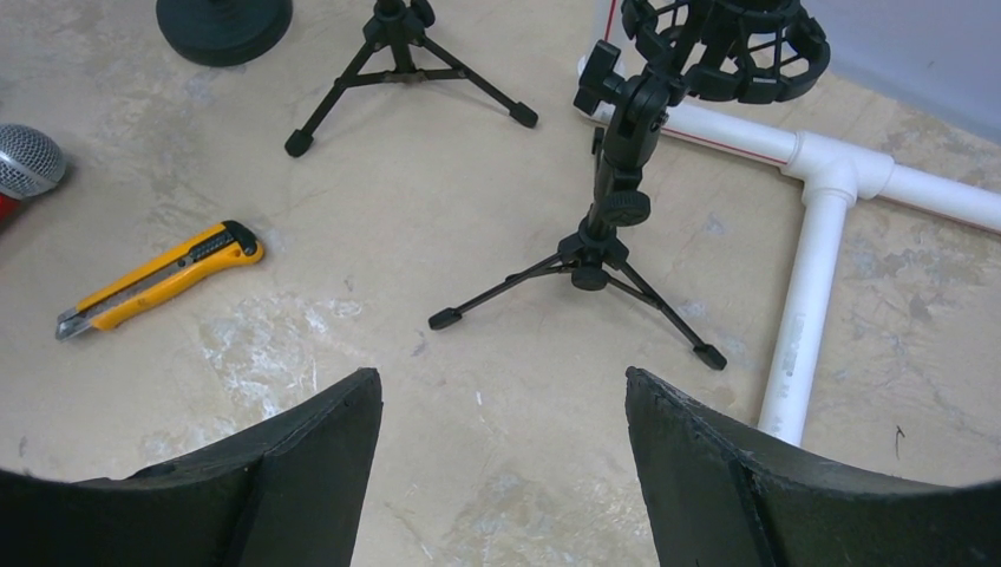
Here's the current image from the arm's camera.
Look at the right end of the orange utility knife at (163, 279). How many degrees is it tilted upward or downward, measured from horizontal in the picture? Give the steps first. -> Ends: right (252, 231); left (55, 336)
Result: upward by 28°
